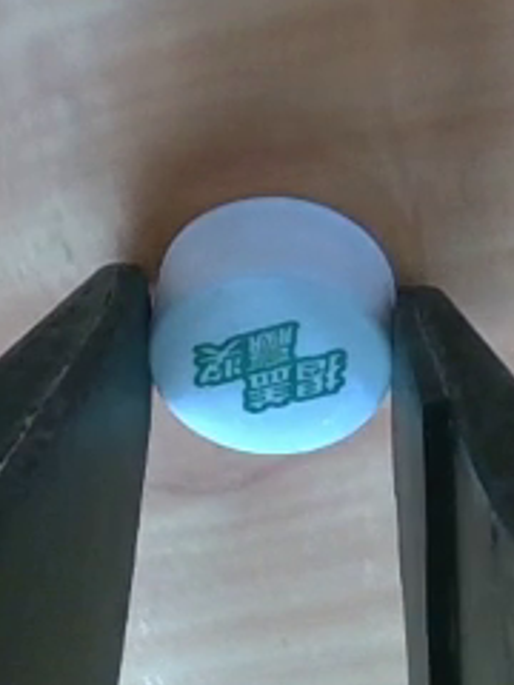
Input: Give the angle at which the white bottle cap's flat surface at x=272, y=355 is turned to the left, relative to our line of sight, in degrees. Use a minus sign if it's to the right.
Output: 0
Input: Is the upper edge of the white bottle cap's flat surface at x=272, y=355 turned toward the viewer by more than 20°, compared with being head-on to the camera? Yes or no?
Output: Yes
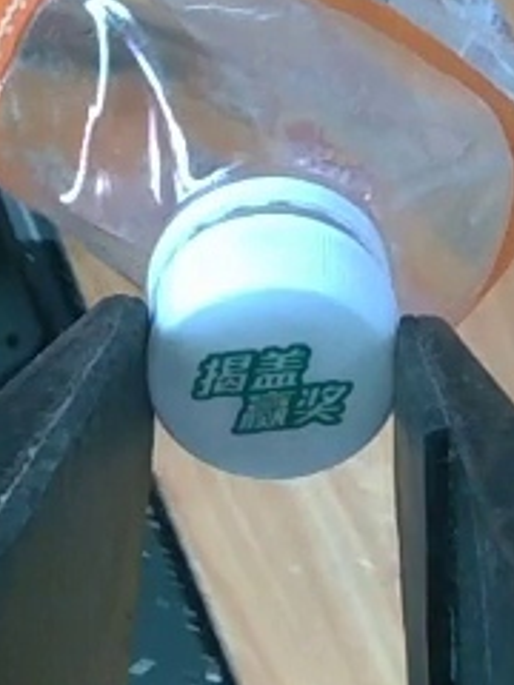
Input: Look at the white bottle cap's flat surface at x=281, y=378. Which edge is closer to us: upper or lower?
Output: Upper
